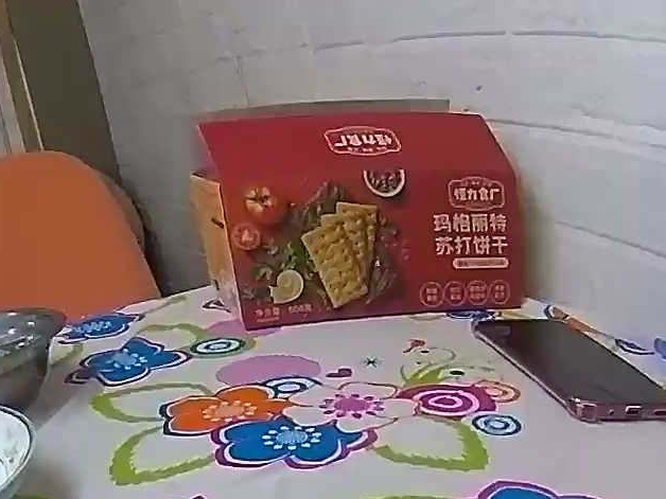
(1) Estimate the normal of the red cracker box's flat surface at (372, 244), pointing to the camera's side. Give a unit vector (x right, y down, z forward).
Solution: [0.30, 0.13, -0.95]
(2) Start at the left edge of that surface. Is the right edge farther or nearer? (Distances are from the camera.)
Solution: Farther.
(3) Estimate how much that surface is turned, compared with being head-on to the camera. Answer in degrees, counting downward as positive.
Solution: 8
